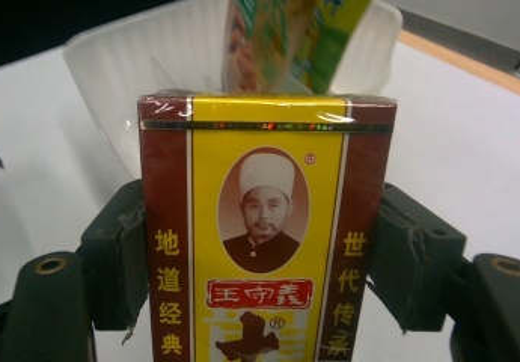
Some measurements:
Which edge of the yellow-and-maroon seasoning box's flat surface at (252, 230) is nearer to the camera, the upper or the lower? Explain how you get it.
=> Normal (right, down, forward): [0.10, 0.28, -0.96]
Result: upper
